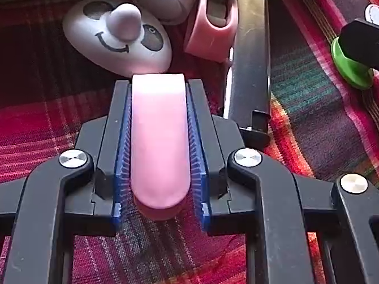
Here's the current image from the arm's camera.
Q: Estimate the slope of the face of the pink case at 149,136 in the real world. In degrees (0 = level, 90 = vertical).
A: 12°
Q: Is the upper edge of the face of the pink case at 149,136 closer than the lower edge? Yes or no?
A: no
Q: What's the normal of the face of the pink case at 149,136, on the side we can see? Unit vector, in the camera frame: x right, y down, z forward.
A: x=0.08, y=-0.33, z=-0.94
